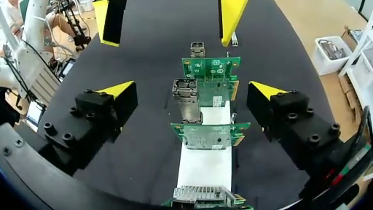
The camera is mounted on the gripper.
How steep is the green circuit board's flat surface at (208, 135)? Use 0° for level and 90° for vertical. 89 degrees
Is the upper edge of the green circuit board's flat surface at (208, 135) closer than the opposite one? Yes
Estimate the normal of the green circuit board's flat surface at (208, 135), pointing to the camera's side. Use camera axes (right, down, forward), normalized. [-0.11, 0.89, -0.44]
